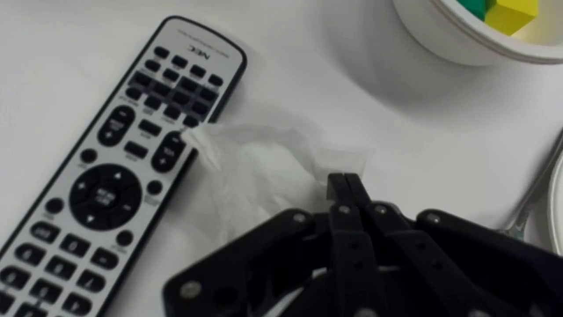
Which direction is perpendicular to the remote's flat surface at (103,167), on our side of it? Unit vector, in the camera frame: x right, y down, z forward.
(0.21, -0.23, -0.95)
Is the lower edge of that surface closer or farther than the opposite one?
Closer
